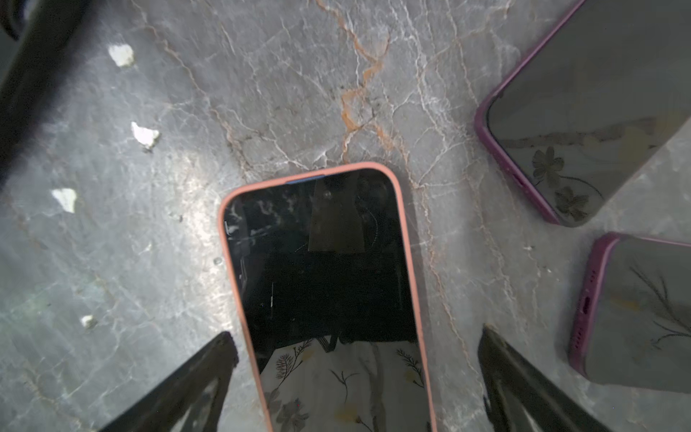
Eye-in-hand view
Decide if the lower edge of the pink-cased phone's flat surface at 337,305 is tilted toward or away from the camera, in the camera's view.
Away.
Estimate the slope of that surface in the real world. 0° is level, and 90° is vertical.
3 degrees.
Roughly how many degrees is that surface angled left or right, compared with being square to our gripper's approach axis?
Right by 4 degrees.
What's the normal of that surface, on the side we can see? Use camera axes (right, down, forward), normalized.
(0.04, 0.18, -0.98)
